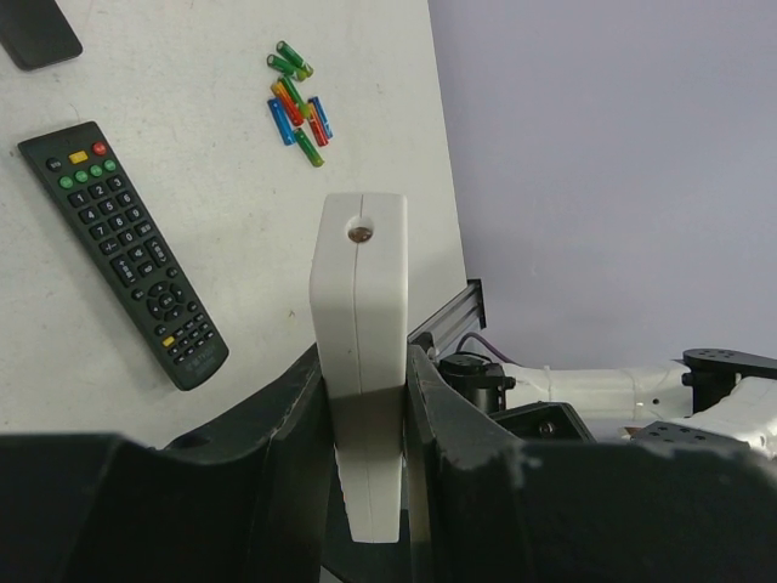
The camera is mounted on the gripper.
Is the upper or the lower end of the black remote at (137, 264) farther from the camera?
Lower
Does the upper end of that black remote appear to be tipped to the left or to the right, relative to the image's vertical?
Left
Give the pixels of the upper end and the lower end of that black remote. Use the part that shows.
(55, 131) and (208, 378)
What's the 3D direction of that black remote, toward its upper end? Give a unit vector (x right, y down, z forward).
[-0.34, -0.85, -0.40]
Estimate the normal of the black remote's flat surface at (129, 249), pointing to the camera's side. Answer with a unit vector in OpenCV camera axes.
[0.82, -0.06, -0.57]
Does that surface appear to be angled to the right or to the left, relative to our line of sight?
Right
